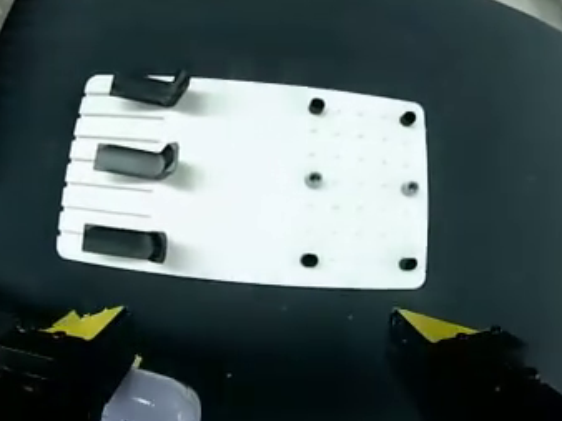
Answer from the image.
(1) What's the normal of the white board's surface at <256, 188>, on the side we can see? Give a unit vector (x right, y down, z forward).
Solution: x=0.09, y=-0.11, z=-0.99
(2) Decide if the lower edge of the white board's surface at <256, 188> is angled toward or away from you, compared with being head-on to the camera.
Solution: toward
